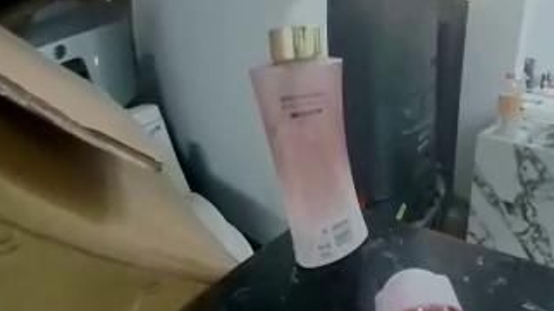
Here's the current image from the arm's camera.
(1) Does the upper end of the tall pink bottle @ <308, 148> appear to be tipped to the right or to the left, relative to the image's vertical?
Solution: To the left
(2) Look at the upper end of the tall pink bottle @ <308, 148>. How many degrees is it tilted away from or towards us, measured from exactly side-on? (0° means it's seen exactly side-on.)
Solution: 19 degrees towards us
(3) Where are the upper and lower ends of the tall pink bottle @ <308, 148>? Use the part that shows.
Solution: <294, 26> and <336, 260>
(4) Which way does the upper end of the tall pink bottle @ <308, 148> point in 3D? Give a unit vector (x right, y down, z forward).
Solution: [-0.22, -0.93, -0.28]
